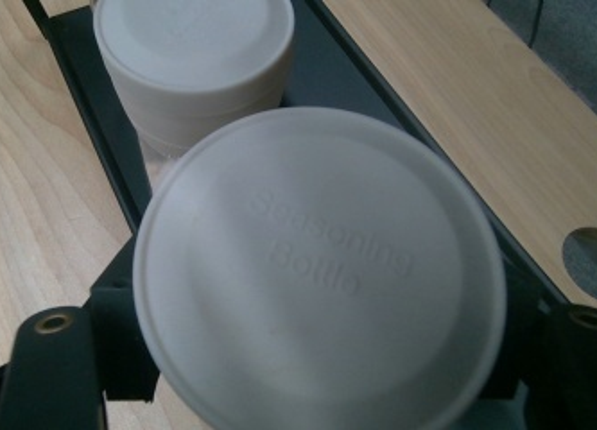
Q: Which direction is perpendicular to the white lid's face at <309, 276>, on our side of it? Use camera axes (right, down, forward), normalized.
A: (0.08, -0.37, -0.93)
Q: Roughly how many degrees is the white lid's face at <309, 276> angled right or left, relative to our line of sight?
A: 6° right.
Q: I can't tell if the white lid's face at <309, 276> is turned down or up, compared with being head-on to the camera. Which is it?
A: Up.
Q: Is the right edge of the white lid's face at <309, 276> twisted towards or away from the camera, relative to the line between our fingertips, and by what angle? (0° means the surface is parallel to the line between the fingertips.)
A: 2° towards the camera.
